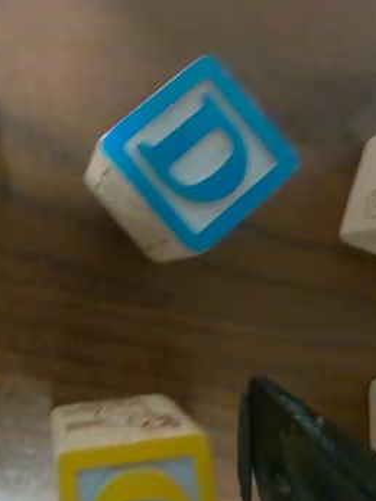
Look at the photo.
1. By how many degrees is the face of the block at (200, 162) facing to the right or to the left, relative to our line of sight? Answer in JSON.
{"direction": "right", "degrees": 19}
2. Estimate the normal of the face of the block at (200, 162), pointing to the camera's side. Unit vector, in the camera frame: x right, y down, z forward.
(0.30, -0.07, -0.95)
